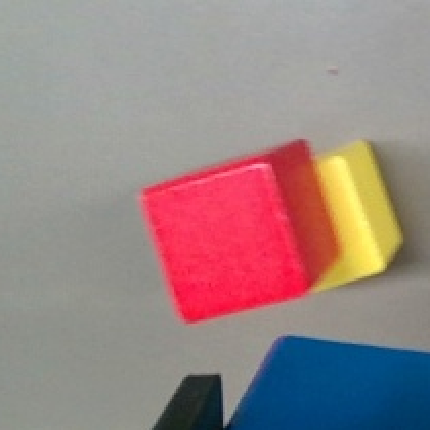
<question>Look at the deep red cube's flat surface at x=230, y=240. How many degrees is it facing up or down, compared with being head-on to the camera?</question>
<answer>18° down</answer>
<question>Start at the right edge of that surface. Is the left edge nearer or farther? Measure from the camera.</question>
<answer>farther</answer>
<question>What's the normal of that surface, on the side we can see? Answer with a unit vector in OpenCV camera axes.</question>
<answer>[-0.39, 0.26, -0.88]</answer>
